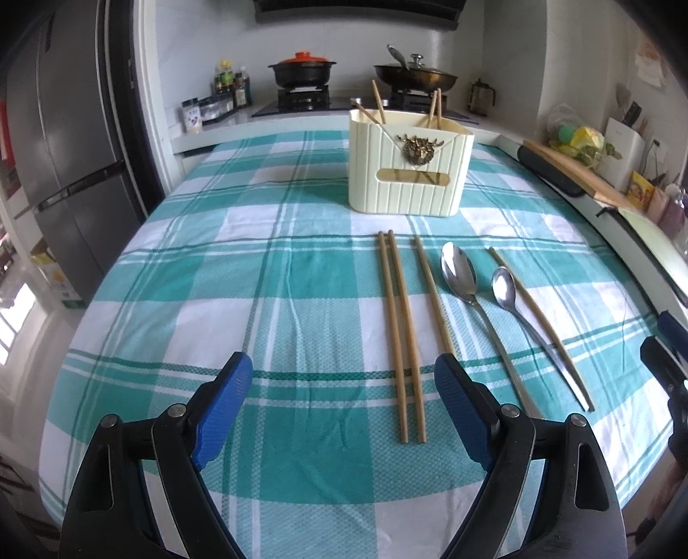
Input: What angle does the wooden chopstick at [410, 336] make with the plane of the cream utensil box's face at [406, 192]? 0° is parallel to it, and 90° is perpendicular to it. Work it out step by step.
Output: Ends: upper [390, 229]; lower [423, 442]
Axis, lower to upper (right, down, forward): (0.01, -0.71, 0.70)
Other normal: (-0.01, 0.71, -0.70)
Result: 90°
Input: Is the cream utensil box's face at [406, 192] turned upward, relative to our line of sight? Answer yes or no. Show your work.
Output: Normal (right, down, forward): (-0.01, 0.71, -0.70)
Result: No
